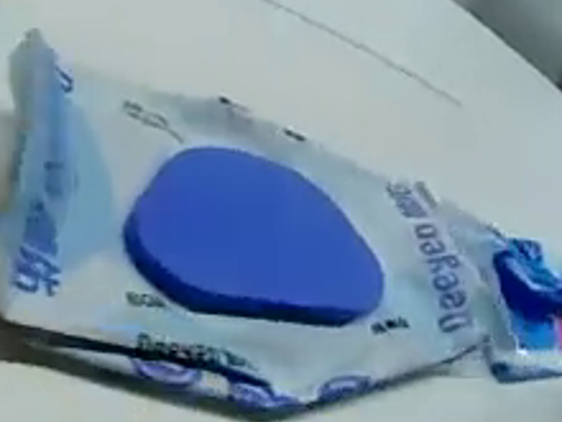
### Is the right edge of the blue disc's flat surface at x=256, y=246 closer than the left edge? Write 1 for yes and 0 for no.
0

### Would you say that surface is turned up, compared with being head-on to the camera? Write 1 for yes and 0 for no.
1

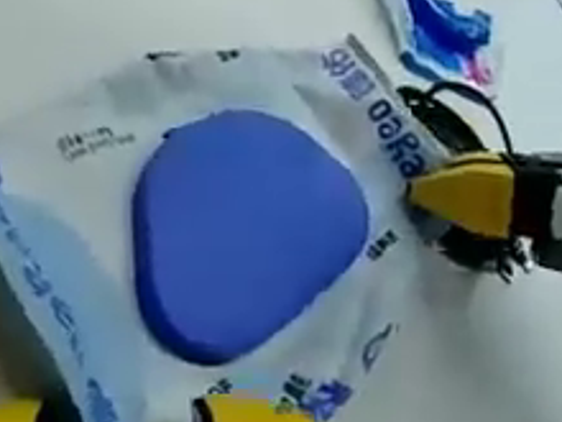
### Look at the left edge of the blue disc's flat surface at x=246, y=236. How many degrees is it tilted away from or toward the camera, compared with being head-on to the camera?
toward the camera by 39 degrees

